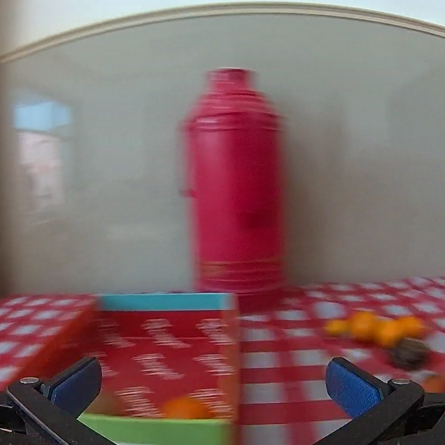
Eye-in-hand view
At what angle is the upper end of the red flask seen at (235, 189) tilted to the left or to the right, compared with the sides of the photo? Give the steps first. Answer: Ends: upper (227, 68); lower (242, 312)
Result: to the left by 4 degrees
